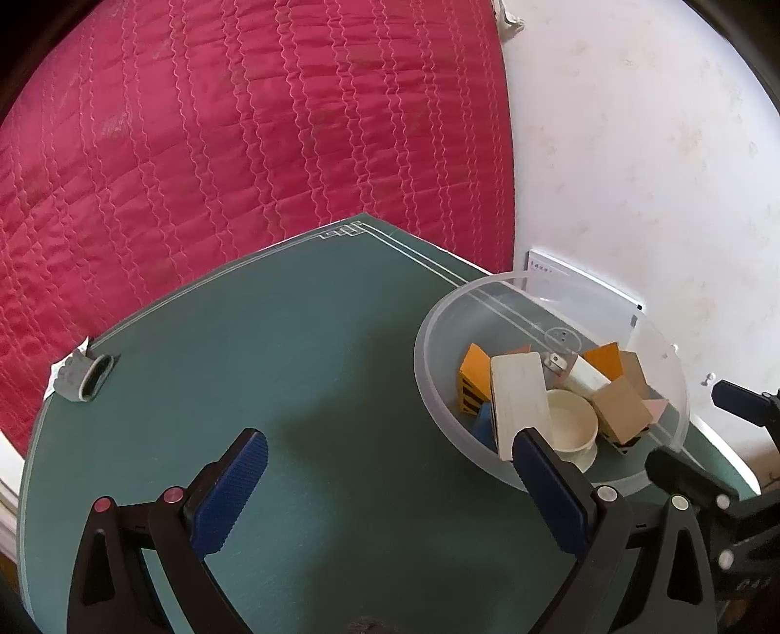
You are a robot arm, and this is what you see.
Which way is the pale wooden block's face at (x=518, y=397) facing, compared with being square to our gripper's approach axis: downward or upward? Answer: Up.
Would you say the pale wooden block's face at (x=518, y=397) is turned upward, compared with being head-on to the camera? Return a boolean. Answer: True
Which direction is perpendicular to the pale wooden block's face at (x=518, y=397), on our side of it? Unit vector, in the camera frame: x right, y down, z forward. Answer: (-0.15, -0.53, -0.83)
